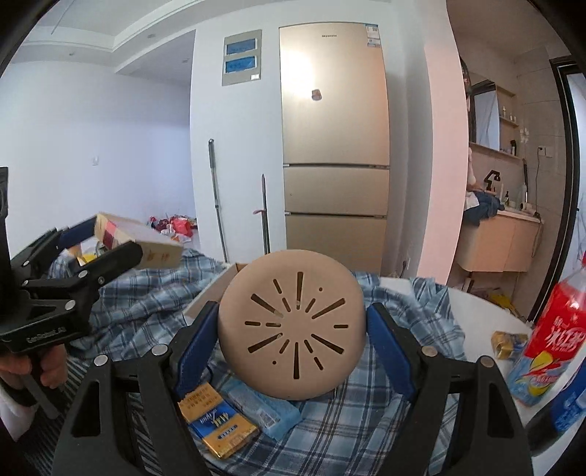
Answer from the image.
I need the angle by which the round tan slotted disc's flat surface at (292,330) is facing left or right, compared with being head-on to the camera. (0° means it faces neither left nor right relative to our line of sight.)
Right by 5 degrees

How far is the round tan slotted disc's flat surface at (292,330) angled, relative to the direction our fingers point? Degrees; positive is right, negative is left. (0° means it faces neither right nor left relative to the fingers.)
5

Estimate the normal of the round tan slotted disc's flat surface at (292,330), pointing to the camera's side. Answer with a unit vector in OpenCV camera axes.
[0.09, -0.36, -0.93]

